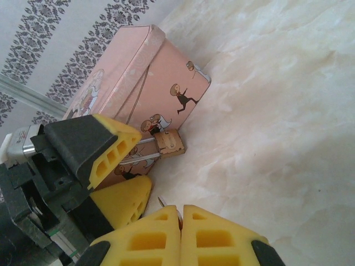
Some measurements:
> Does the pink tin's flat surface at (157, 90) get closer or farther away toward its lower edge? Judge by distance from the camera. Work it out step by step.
Normal (right, down, forward): [0.38, 0.44, -0.81]
Result: Farther away.
